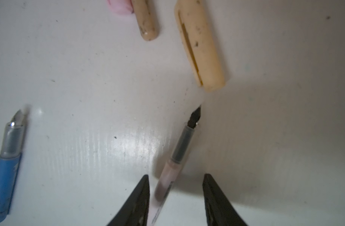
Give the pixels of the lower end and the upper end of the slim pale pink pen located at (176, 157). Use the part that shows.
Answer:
(147, 225) and (199, 105)
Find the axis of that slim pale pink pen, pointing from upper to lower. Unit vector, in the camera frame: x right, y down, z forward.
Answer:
[-0.37, 0.88, 0.28]
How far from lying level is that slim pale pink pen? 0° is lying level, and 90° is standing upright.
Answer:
2°
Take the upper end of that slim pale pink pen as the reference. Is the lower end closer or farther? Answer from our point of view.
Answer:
farther
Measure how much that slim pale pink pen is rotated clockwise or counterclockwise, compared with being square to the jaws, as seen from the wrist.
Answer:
23° clockwise
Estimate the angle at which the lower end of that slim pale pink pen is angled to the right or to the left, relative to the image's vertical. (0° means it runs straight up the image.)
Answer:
24° to the left
